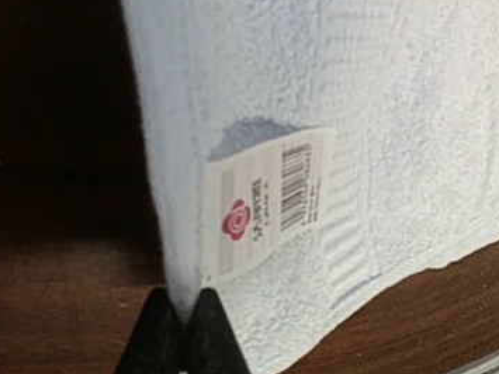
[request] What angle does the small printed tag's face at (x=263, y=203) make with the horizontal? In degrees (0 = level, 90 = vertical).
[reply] 8 deg.
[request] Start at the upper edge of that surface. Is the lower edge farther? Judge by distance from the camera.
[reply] Yes.
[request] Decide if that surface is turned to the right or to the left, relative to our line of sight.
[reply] Right.
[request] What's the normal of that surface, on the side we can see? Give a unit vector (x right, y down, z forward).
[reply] x=0.47, y=0.36, z=-0.81
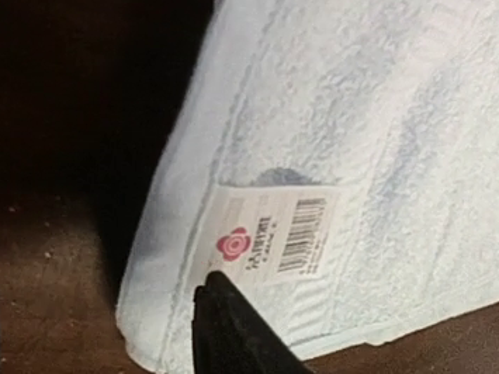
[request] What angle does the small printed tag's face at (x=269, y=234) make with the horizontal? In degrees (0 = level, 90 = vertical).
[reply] 5 deg.
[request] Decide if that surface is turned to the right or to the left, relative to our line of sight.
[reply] Right.
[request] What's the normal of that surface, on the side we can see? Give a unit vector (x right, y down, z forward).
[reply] x=0.53, y=0.45, z=-0.72
